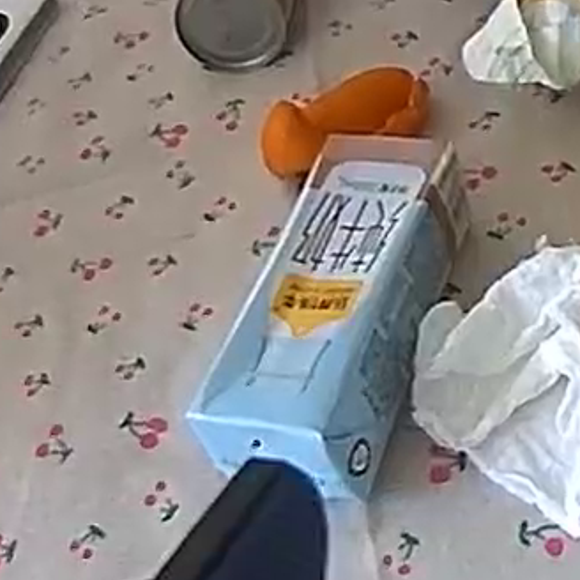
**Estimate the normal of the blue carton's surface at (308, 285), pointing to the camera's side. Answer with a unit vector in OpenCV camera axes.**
(-0.31, -0.67, -0.67)

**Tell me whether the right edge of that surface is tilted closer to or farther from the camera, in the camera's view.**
Closer to the camera.

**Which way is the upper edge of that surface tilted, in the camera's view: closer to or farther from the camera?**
Farther from the camera.

